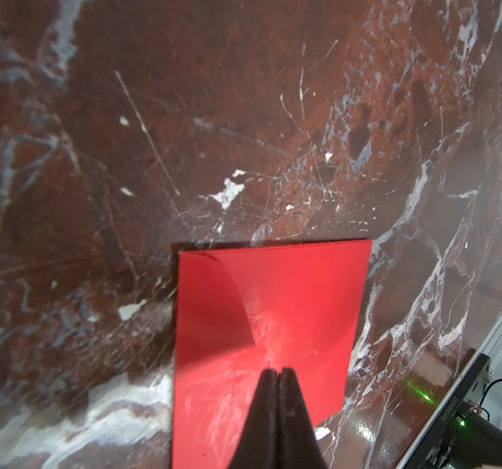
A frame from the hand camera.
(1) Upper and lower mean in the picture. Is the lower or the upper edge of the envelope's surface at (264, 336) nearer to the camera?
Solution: The upper edge
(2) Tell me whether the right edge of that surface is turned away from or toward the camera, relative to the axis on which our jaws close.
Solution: Away from the camera
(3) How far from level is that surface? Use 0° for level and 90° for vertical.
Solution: 0 degrees
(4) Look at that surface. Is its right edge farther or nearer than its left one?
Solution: Farther
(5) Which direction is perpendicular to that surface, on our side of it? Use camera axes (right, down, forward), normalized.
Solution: [0.48, 0.22, -0.85]
